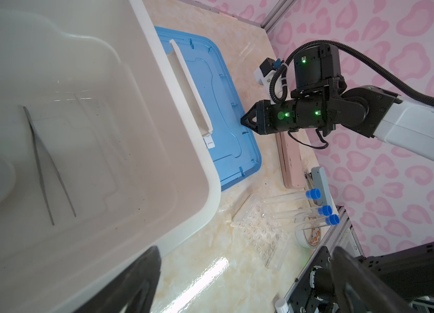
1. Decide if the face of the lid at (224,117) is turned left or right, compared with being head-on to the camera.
Right
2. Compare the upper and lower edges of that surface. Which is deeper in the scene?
Upper
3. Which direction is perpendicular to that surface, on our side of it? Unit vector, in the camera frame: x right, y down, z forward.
(0.49, -0.28, -0.83)
